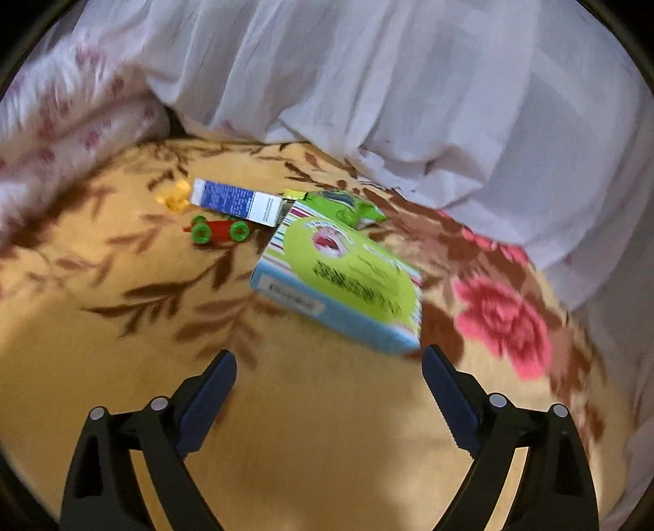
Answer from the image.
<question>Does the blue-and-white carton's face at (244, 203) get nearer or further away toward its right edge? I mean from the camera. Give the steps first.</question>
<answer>Normal (right, down, forward): [-0.18, 0.16, -0.97]
Result: Nearer.</answer>
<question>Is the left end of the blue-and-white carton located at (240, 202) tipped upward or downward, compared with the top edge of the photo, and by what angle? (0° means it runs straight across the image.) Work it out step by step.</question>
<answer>Ends: left (190, 191); right (290, 216)
Result: Upward by 14 degrees.</answer>
